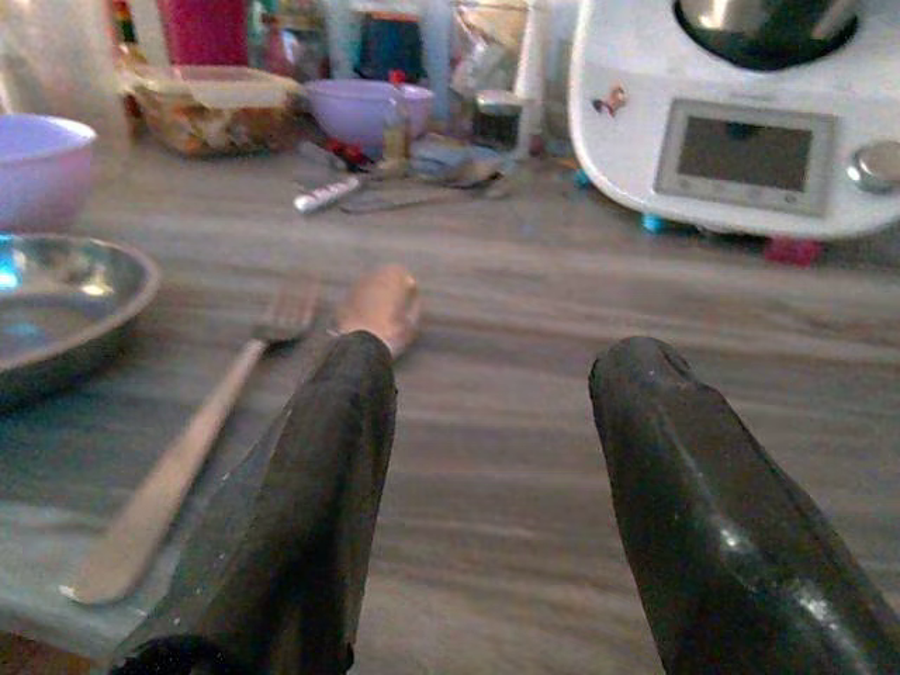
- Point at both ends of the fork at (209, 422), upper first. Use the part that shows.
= (311, 275) and (82, 603)
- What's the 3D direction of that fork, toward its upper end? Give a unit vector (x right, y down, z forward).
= (0.08, -0.51, 0.86)
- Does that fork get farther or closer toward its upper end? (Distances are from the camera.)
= Farther
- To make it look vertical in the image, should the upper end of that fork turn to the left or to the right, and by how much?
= Turn it to the left by 35 degrees
